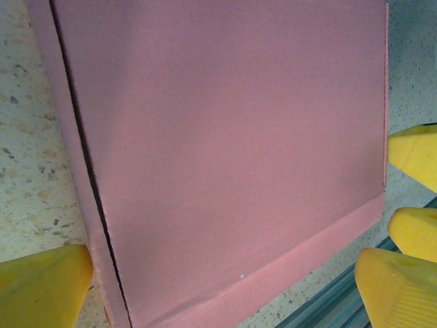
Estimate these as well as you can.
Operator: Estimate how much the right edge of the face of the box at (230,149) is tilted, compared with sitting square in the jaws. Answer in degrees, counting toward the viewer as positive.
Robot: -35
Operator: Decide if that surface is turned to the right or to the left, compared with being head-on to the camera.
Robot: right
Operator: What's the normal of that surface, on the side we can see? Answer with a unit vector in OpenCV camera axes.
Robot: x=0.55, y=0.11, z=-0.83
